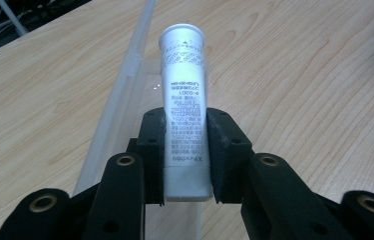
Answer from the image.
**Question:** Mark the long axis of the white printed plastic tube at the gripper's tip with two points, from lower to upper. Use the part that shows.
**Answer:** column 189, row 200 and column 181, row 24

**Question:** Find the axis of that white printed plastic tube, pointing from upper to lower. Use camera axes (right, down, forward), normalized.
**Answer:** [0.04, 0.94, -0.35]

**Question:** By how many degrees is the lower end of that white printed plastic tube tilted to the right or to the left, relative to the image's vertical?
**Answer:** right by 3 deg

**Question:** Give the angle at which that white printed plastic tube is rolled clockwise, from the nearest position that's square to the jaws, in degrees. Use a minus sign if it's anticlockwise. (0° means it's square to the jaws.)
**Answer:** -1

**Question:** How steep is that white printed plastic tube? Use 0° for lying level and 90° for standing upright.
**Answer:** 15 deg

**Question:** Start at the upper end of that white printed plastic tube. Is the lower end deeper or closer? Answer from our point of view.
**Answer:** closer

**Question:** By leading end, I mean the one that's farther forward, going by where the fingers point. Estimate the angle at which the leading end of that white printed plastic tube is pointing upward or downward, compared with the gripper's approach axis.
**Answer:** up by 52 deg

